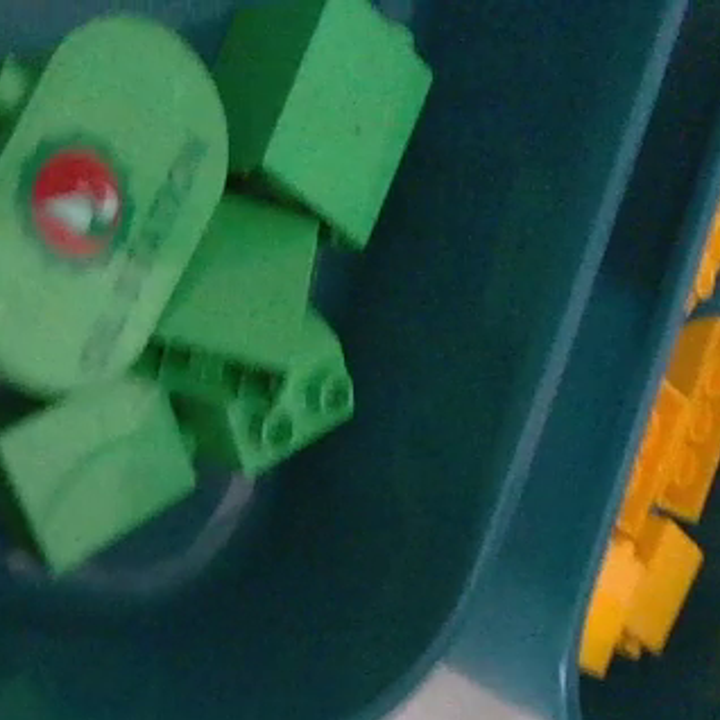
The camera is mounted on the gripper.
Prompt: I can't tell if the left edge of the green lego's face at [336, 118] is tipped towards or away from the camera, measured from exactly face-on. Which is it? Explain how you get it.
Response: Normal (right, down, forward): x=0.70, y=0.09, z=-0.71
Result: Towards

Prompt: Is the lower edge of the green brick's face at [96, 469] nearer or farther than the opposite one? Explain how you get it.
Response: Normal (right, down, forward): x=0.69, y=0.13, z=-0.71
Result: Farther

